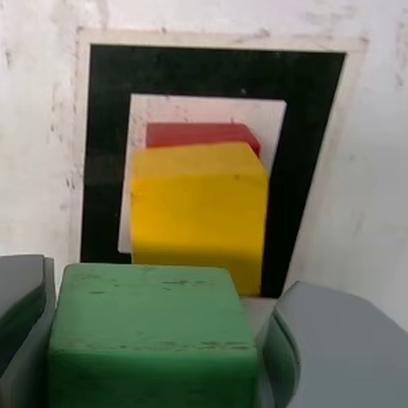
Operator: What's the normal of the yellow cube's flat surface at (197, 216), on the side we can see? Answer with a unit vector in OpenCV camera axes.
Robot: (0.09, 0.20, -0.97)
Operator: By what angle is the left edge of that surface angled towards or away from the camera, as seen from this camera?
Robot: Towards the camera by 5 degrees
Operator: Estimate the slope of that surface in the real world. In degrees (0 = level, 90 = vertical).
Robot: 6 degrees
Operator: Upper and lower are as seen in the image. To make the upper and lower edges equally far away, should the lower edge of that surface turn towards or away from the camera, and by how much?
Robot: Turn it towards the camera by 13 degrees
